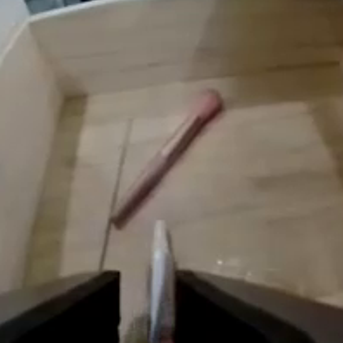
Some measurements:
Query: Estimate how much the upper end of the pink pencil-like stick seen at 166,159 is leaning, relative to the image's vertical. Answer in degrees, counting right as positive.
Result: 39
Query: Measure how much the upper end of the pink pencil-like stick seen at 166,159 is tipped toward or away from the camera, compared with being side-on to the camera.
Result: away by 22°
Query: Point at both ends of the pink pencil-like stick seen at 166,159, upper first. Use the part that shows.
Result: 218,93 and 112,225
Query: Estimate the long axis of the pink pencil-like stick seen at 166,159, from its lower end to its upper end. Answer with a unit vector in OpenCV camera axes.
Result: x=0.58, y=-0.75, z=0.32
